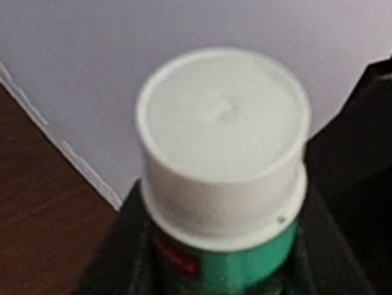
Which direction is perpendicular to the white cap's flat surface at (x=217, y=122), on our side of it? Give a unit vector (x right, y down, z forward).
x=-0.07, y=-0.40, z=-0.91
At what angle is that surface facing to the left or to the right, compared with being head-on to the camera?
Left by 3 deg
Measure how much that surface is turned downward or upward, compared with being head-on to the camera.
Up by 26 deg
